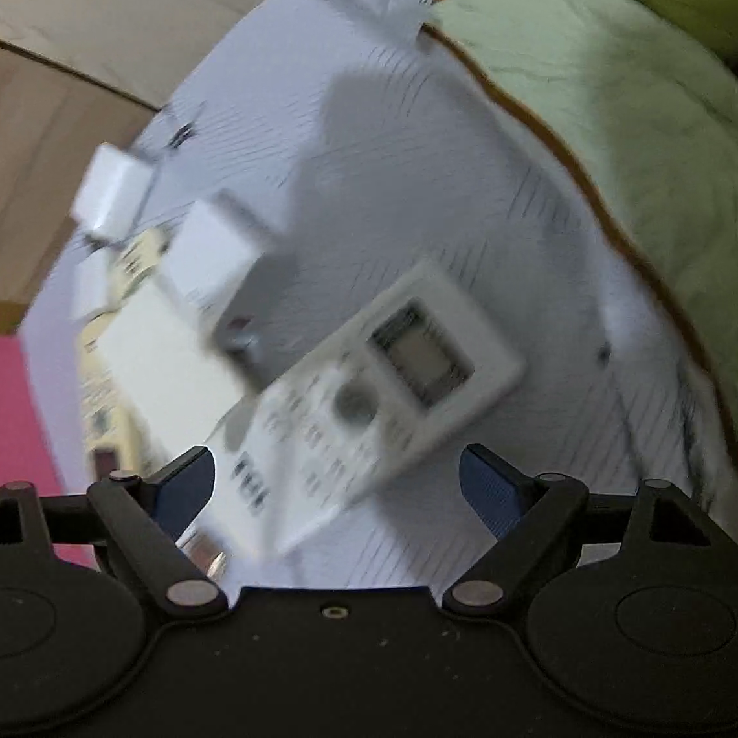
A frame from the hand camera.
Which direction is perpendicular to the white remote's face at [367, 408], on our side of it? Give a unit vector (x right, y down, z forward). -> [-0.27, -0.15, -0.95]
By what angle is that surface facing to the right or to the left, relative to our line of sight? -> Left by 16°
